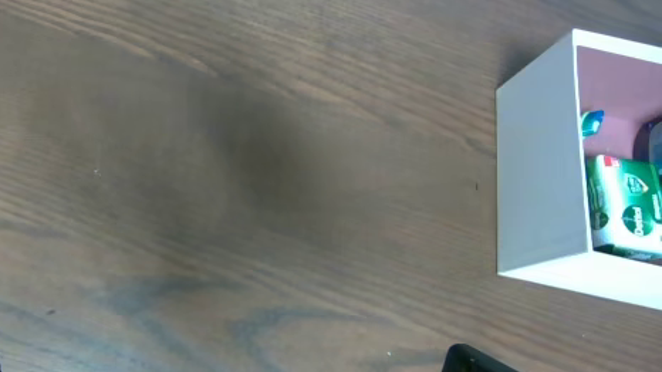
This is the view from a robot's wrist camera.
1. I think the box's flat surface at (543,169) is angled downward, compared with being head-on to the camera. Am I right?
no
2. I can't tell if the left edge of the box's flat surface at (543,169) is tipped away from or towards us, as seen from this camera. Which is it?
away
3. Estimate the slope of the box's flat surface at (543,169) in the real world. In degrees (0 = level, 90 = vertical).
88°
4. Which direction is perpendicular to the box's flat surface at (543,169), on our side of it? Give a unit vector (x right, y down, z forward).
x=-0.94, y=-0.21, z=-0.25
